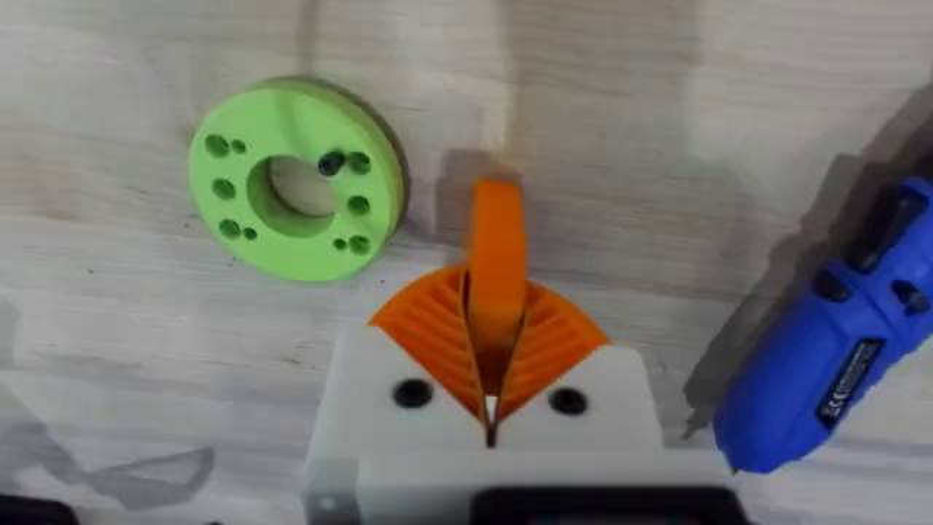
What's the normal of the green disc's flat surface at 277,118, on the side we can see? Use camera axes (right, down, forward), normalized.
x=-0.09, y=0.52, z=-0.85

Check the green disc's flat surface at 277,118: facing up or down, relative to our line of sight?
Down.

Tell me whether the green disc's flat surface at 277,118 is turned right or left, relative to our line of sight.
Left.

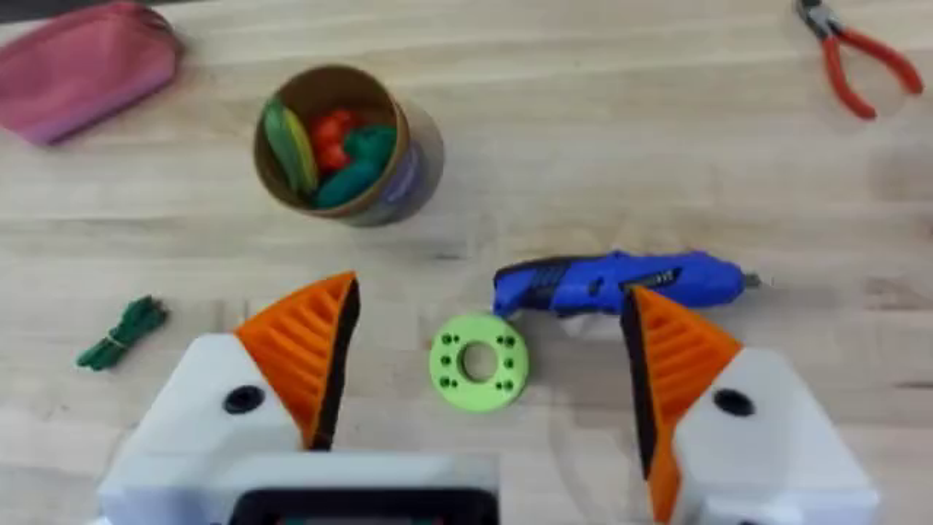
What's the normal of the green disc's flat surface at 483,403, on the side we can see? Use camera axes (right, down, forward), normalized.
x=-0.24, y=-0.15, z=-0.96

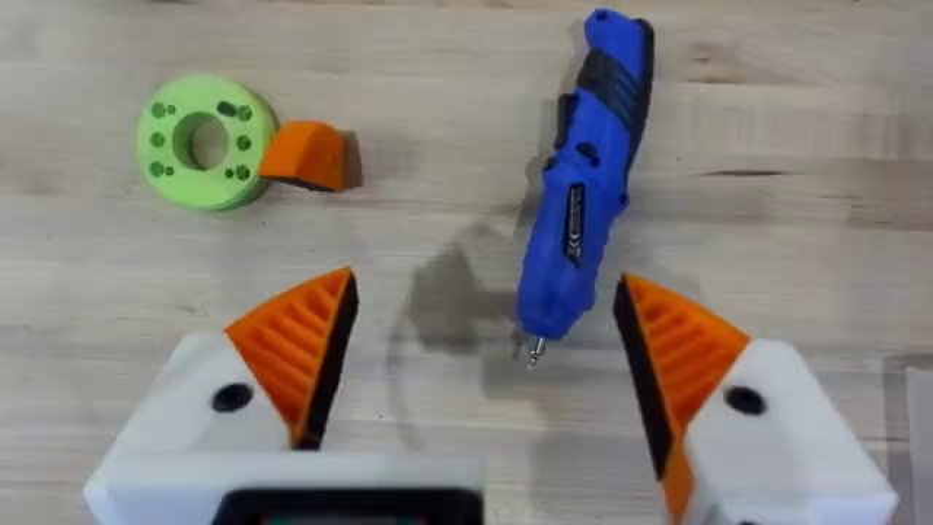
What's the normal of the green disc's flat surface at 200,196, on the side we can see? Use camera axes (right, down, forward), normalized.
x=-0.07, y=0.05, z=-1.00

